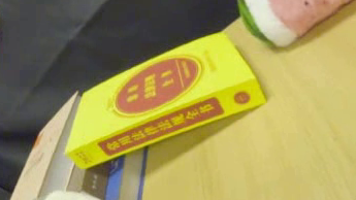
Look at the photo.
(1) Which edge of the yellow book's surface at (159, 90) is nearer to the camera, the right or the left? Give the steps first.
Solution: Normal (right, down, forward): x=-0.45, y=-0.73, z=-0.52
Result: right
